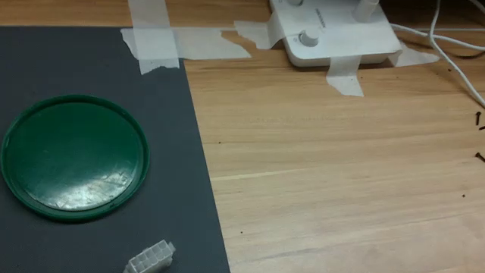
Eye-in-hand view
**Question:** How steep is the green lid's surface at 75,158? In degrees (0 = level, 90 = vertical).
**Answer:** 0 degrees

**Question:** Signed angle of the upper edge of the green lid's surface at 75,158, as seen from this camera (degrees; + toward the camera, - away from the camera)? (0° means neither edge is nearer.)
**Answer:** -29

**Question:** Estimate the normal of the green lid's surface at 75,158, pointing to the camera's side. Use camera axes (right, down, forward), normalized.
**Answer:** [0.27, -0.52, -0.81]

